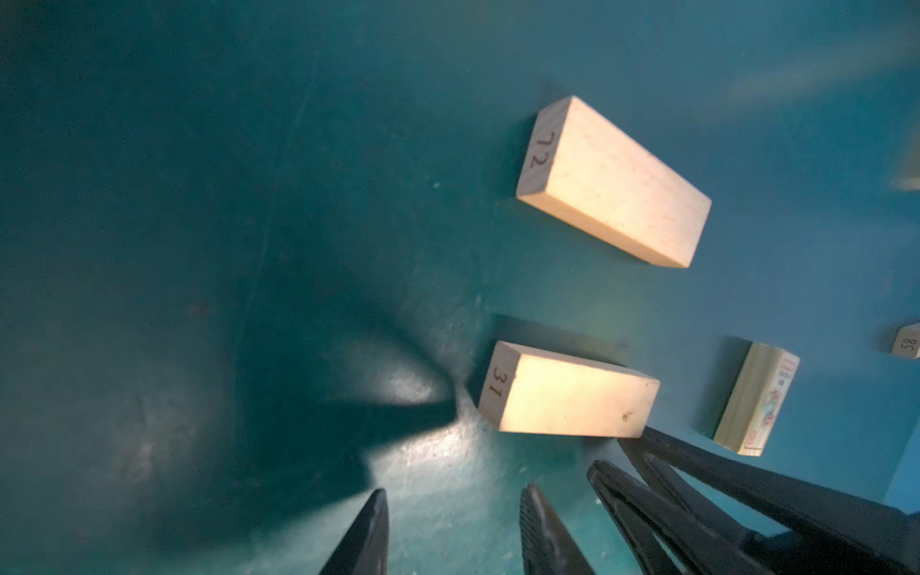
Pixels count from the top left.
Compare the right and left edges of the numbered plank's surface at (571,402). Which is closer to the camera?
Left
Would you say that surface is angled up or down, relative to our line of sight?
Down
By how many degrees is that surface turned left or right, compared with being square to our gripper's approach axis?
Right by 23°
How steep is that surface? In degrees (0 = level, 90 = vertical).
1°
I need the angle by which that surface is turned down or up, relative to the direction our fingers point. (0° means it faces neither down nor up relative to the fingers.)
Up by 11°
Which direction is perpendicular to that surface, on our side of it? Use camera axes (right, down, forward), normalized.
x=0.41, y=0.17, z=-0.90
